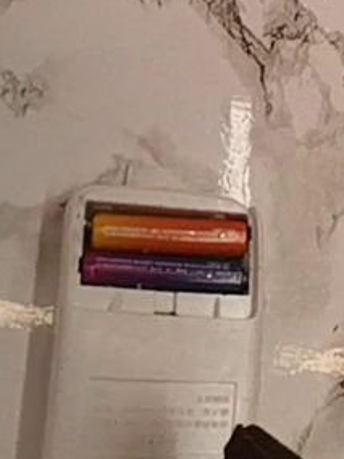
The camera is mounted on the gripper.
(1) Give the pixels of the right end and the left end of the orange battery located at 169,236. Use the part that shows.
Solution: 247,240 and 91,231
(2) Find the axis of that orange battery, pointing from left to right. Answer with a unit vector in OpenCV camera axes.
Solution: x=0.97, y=0.06, z=0.23
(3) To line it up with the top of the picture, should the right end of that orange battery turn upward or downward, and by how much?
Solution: turn it upward by 3 degrees
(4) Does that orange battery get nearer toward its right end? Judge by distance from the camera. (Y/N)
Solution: N
